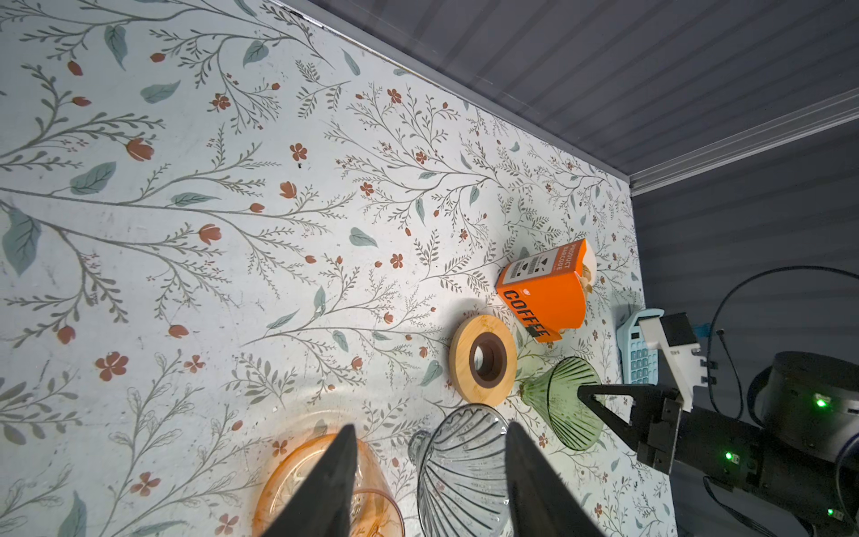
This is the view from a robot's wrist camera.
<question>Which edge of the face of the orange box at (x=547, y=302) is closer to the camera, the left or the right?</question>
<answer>Right</answer>
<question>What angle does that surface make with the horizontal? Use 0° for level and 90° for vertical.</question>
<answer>87 degrees</answer>
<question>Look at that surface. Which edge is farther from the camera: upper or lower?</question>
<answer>Lower</answer>
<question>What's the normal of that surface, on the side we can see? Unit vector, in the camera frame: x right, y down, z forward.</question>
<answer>[-0.52, 0.67, -0.53]</answer>
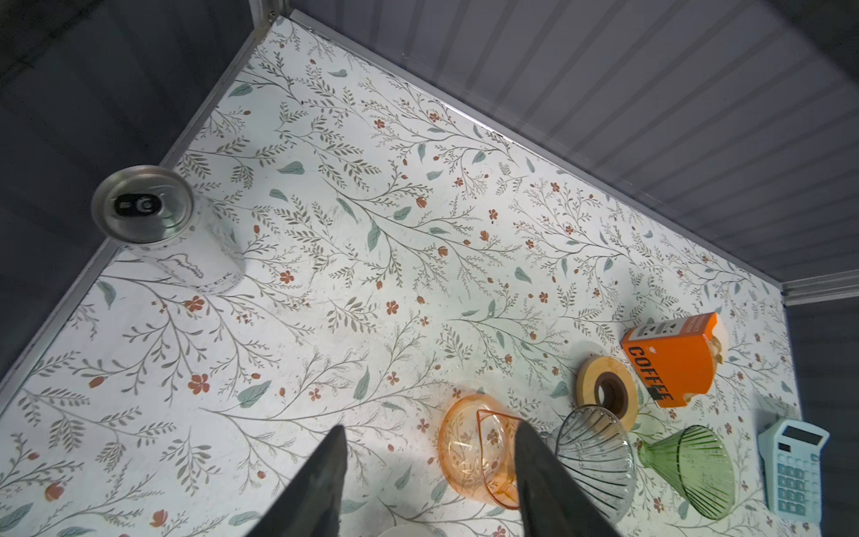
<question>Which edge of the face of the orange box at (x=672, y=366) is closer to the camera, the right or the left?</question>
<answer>Right</answer>
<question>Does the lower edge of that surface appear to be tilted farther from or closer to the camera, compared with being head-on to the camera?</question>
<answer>Farther</answer>
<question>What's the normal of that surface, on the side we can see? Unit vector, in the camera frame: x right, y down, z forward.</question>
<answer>[-0.77, 0.43, -0.47]</answer>
